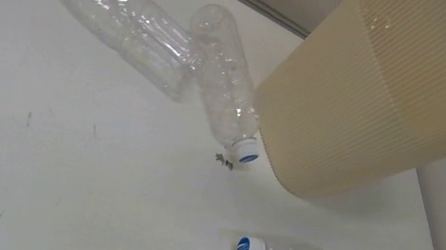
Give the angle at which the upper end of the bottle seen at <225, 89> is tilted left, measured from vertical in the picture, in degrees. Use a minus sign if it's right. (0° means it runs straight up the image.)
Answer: 13
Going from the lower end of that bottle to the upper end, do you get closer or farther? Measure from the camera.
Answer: farther
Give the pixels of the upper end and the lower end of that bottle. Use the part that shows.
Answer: <207, 5> and <242, 163>
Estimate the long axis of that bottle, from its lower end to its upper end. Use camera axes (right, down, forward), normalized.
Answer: (-0.20, -0.87, 0.45)
